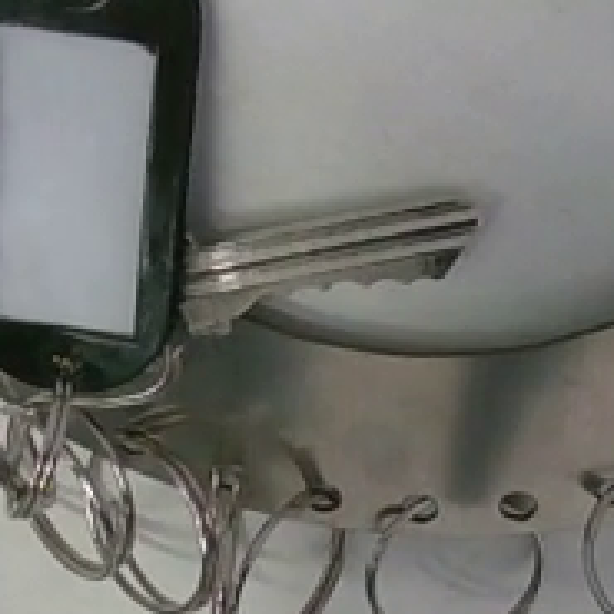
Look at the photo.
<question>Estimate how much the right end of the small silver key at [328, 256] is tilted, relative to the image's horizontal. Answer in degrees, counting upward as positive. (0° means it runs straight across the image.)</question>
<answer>11</answer>
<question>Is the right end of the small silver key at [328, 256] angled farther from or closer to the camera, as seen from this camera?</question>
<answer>closer to the camera</answer>
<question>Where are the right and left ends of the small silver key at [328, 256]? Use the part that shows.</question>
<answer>[482, 227] and [175, 285]</answer>
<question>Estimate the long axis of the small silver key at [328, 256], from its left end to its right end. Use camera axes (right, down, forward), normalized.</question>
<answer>x=0.96, y=-0.17, z=-0.21</answer>
